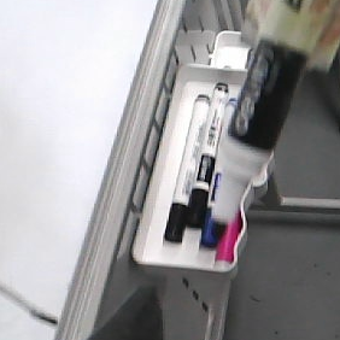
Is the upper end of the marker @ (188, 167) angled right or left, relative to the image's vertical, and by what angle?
13° right.
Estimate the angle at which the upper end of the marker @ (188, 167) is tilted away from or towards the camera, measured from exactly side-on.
28° away.
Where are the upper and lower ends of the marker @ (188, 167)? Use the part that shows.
(204, 94) and (171, 241)
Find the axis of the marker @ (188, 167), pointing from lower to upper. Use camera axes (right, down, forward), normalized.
[0.21, -0.87, 0.45]
